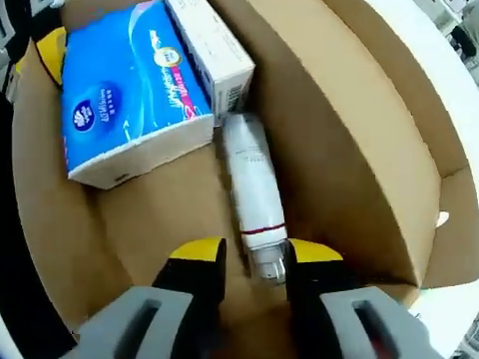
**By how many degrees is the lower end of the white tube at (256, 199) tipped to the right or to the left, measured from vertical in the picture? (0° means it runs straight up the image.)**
12° right

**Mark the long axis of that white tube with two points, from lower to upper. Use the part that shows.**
(274, 284) and (239, 113)

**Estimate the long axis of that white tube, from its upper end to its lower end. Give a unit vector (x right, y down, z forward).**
x=0.19, y=0.98, z=-0.11

